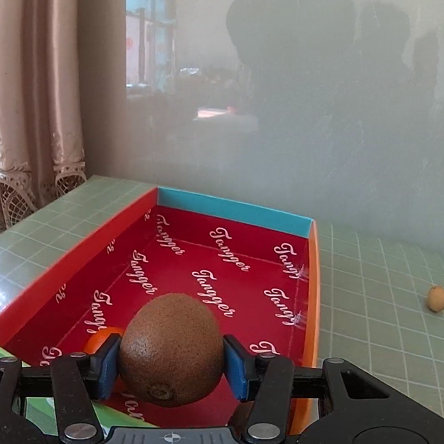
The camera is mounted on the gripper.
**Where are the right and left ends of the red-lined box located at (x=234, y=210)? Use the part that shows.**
(x=311, y=229) and (x=157, y=194)

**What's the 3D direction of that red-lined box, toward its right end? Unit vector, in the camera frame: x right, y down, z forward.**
x=0.96, y=0.22, z=-0.18

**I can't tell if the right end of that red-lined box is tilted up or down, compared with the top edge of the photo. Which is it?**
Down.

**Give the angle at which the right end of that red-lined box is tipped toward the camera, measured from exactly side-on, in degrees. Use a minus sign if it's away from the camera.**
9

